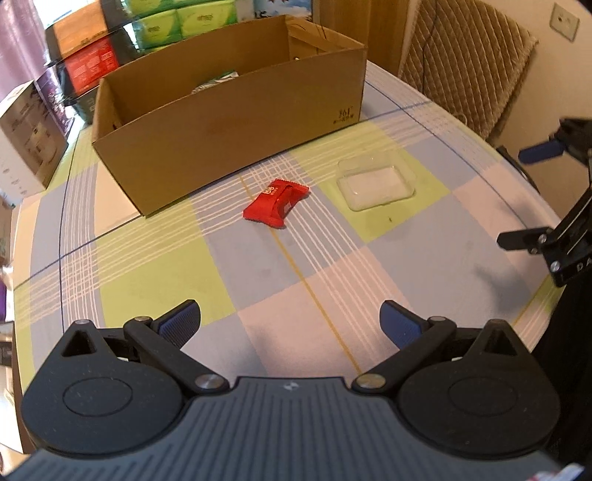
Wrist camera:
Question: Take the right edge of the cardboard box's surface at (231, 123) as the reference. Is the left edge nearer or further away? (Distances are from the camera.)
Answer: Nearer

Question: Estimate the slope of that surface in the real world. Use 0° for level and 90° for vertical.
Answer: 88°

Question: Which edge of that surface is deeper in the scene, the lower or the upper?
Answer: Lower

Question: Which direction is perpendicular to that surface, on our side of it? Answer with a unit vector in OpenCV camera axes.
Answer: (0.51, 0.75, -0.42)

